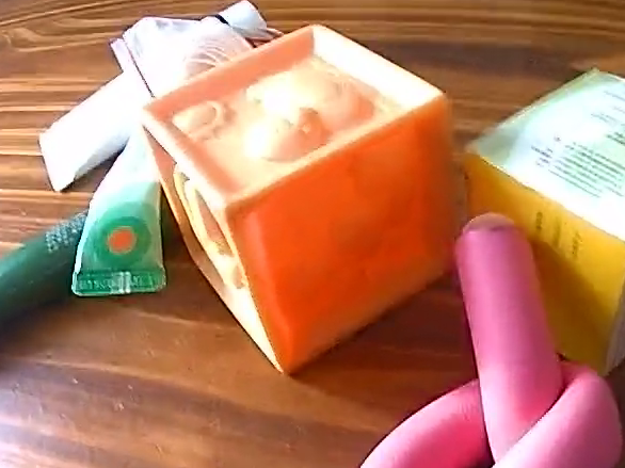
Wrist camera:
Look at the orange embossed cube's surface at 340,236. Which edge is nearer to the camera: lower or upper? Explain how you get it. Normal (right, down, forward): x=0.47, y=0.49, z=-0.73
Result: upper
